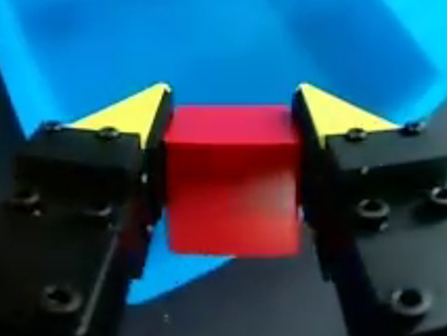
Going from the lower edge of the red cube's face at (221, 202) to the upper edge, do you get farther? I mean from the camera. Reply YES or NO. NO
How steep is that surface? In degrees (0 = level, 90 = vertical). 15 degrees.
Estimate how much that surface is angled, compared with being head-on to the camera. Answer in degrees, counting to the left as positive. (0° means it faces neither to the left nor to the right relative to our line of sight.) 0
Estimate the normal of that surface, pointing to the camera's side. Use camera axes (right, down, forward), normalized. [0.01, 0.09, -1.00]
